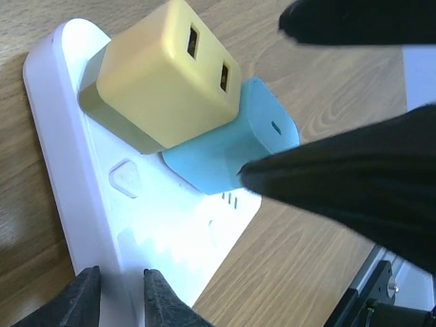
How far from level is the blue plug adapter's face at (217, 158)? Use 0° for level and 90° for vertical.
79 deg
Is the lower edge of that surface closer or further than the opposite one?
further
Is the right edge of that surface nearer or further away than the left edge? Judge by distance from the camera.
nearer
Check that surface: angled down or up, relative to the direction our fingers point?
down
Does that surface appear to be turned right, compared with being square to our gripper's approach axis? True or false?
false
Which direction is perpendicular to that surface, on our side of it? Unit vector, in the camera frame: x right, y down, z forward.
[-0.12, 0.81, -0.58]
